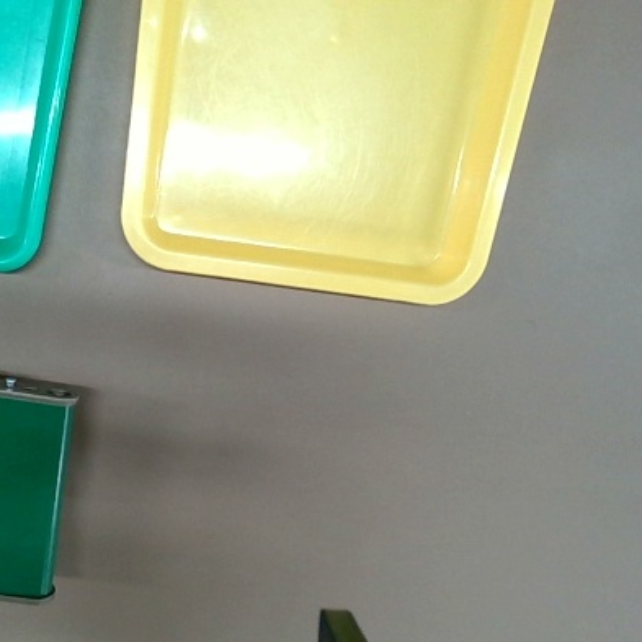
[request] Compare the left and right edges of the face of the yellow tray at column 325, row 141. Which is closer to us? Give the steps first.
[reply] Normal (right, down, forward): (0.25, 0.17, -0.95)
Result: The left edge
